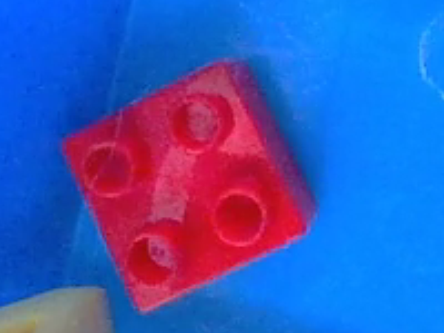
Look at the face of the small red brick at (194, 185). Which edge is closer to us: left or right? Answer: the right edge
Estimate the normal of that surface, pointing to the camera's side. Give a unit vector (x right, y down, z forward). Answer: [-0.16, 0.15, -0.97]
